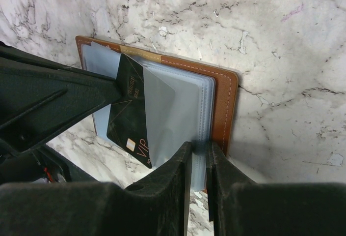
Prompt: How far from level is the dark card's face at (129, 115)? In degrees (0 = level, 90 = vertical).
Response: 6°

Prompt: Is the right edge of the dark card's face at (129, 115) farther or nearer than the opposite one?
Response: nearer

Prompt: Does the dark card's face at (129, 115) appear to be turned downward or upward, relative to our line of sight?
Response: down

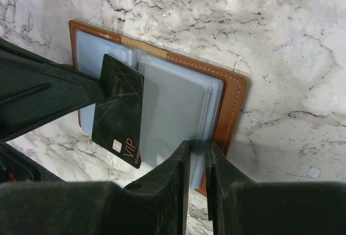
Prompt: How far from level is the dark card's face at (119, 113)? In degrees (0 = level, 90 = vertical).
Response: 6°

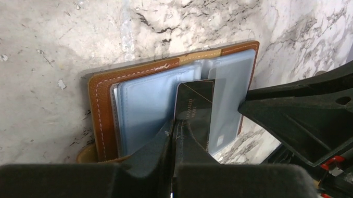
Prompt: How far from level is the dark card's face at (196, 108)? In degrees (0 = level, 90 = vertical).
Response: 4°

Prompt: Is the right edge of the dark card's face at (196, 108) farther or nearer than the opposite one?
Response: farther

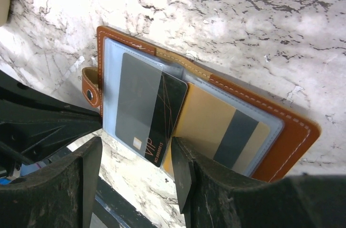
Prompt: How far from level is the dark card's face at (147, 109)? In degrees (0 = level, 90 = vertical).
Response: 2°

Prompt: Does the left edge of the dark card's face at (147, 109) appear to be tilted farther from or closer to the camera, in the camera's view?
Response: farther

